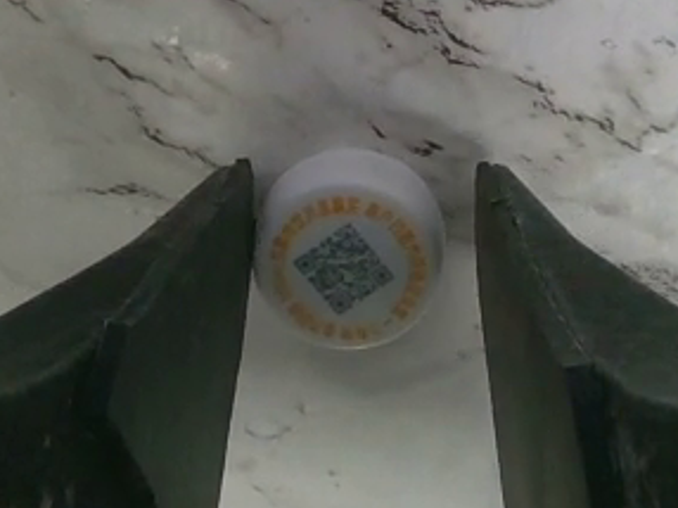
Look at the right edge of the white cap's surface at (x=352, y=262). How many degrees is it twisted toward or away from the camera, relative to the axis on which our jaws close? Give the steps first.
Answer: Normal (right, down, forward): x=-0.05, y=0.39, z=-0.92
Line between the fingertips: x=1.00, y=-0.01, z=-0.08
Result: Away by 1 degree.
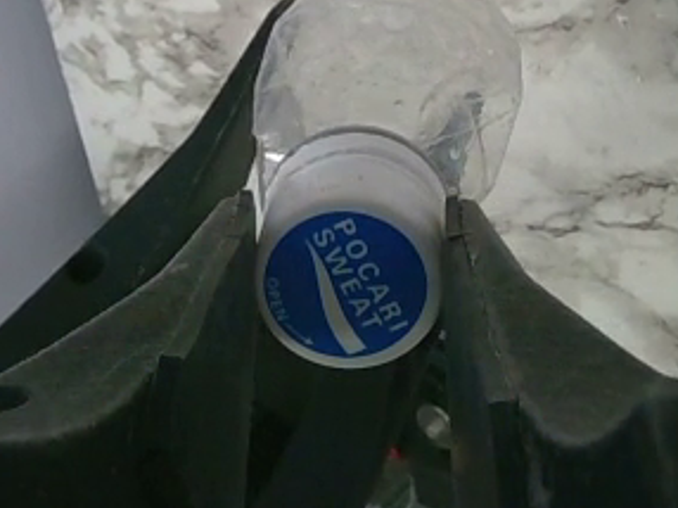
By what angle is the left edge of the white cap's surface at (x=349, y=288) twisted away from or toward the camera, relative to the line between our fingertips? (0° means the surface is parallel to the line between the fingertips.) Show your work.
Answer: Normal (right, down, forward): x=-0.17, y=0.50, z=-0.85
Line between the fingertips: x=1.00, y=-0.01, z=-0.08
Result: Away by 7 degrees.
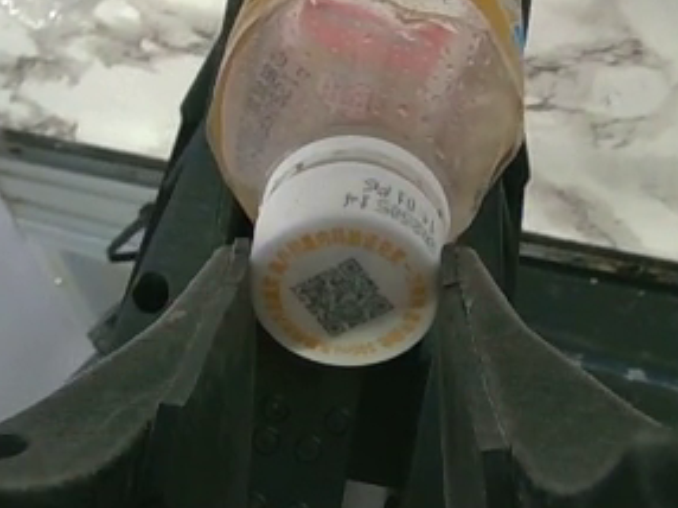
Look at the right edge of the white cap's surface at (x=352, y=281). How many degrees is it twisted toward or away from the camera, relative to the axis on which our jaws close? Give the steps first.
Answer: Normal (right, down, forward): x=-0.06, y=0.59, z=-0.81
Line between the fingertips: x=1.00, y=-0.01, z=-0.07
Result: Toward by 1 degree.
